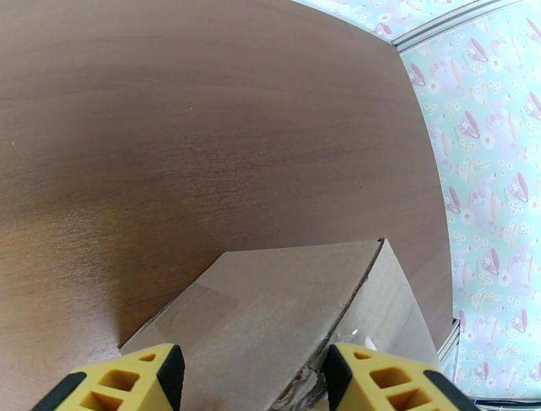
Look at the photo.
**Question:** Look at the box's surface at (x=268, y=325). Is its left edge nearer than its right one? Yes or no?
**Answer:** No

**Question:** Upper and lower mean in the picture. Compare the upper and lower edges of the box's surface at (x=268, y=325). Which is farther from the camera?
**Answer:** The upper edge

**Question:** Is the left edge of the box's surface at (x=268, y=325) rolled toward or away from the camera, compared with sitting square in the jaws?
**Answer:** Away from the camera

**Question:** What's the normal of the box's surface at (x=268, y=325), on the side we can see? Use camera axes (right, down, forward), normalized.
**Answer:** x=-0.56, y=-0.79, z=-0.23

